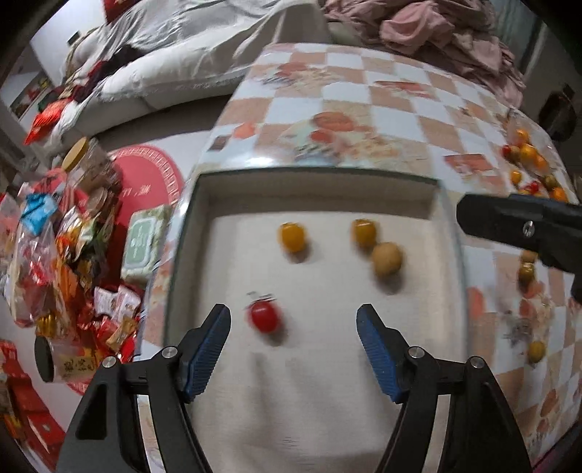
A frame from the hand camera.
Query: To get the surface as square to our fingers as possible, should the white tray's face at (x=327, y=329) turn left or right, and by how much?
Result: turn it right by 5°
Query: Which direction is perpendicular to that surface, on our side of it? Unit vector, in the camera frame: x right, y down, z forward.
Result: [-0.07, -0.41, -0.91]
